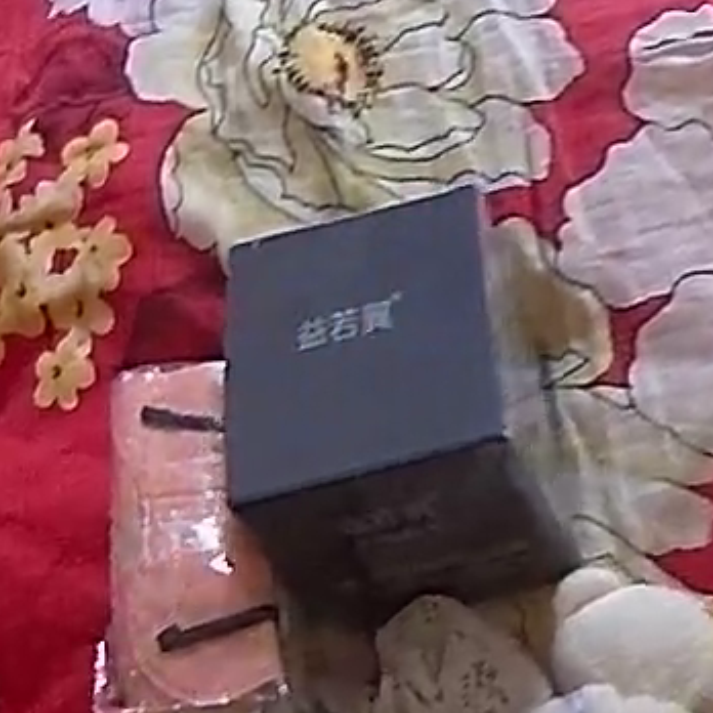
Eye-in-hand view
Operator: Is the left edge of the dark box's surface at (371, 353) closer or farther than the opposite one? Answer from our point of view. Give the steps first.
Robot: Normal (right, down, forward): (-0.35, -0.53, -0.77)
Result: Farther
